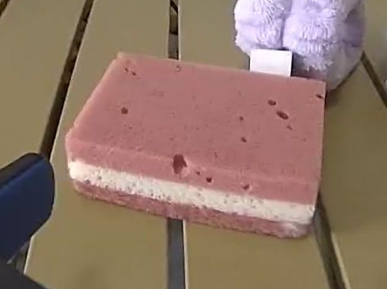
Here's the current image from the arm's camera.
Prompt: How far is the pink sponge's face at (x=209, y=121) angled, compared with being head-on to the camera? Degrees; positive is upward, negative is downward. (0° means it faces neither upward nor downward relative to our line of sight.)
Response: 50

